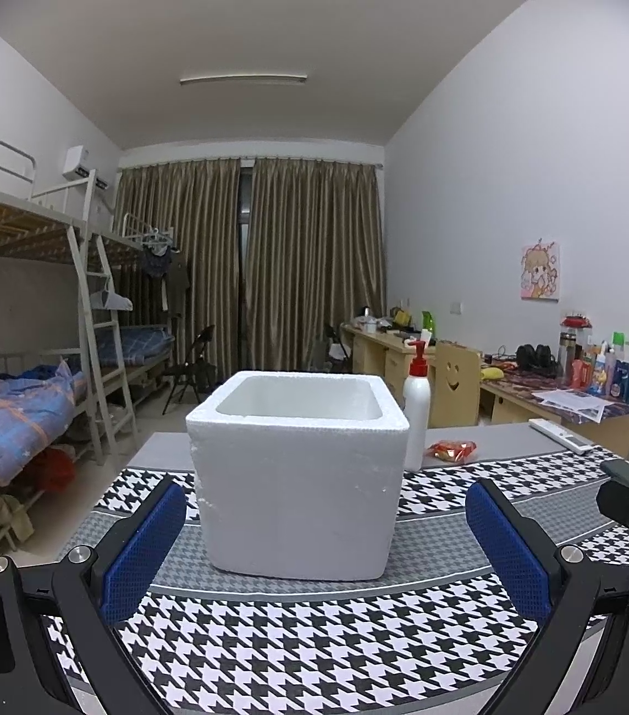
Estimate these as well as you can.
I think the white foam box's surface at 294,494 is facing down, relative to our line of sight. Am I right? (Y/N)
Y

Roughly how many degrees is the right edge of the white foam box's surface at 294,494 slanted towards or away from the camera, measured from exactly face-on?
7° towards the camera

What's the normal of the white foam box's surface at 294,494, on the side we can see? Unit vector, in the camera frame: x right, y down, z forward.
x=-0.05, y=0.16, z=-0.99

